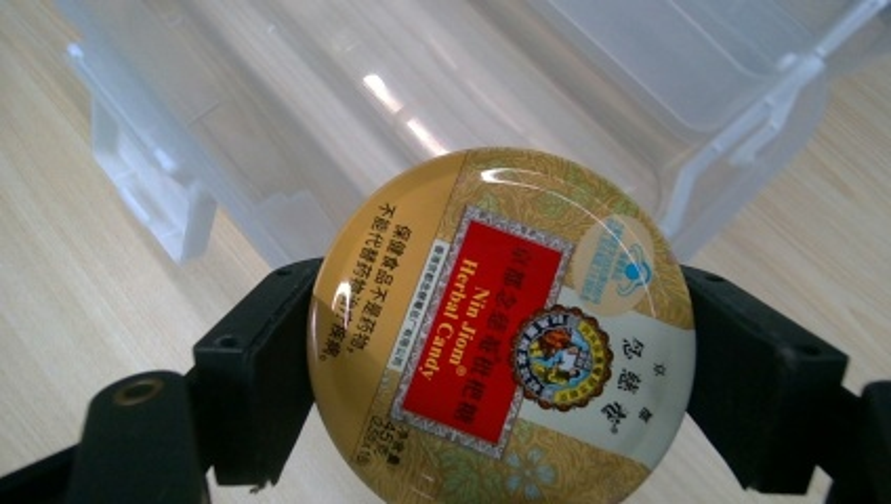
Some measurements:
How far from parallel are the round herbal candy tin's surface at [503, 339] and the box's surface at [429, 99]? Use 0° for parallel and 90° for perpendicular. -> 8°
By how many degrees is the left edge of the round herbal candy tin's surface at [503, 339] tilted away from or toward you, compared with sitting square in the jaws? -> 1° away
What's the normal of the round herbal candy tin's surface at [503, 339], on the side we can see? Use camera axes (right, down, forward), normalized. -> (-0.01, -0.13, -0.99)
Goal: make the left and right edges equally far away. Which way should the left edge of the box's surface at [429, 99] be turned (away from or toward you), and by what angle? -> turn it 1° away from me
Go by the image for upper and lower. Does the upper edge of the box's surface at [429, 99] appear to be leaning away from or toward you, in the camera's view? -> away
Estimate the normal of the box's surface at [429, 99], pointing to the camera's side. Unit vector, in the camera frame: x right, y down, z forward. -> (0.04, -0.25, -0.97)
